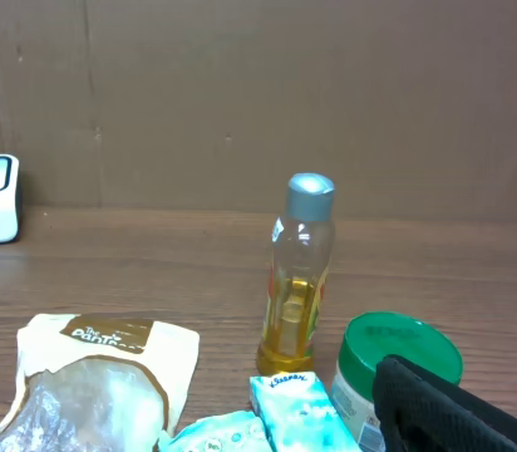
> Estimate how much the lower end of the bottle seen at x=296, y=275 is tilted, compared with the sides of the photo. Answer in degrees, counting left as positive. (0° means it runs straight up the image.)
8
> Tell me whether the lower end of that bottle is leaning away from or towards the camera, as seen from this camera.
away from the camera
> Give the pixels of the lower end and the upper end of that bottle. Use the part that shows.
x=282, y=379 and x=310, y=174
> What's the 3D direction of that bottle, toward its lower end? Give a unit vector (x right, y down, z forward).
[-0.10, 0.95, 0.30]
